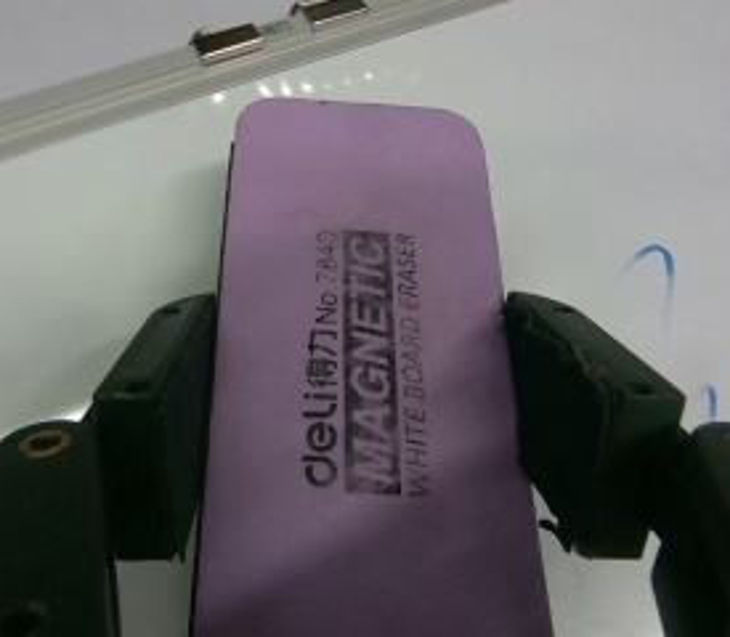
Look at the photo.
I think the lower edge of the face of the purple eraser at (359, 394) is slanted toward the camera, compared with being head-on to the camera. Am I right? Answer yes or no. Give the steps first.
Normal (right, down, forward): (0.18, -0.37, -0.91)
Result: Yes.

